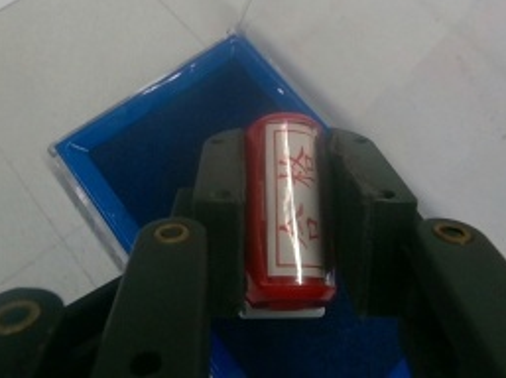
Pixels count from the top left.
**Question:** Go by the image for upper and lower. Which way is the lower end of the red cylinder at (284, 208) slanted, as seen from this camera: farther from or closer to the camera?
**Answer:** Closer.

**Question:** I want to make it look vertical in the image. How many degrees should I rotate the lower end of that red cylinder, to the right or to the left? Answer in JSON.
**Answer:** {"turn": "left", "degrees": 5}

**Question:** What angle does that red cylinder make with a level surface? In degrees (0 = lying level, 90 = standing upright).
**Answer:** 4°.

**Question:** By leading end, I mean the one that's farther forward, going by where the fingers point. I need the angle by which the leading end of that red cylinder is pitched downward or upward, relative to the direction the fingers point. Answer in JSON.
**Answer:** {"direction": "up", "degrees": 45}

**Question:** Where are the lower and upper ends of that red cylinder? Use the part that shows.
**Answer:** (292, 310) and (276, 113)

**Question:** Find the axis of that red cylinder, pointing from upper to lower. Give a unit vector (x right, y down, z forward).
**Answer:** [0.04, 0.94, -0.35]

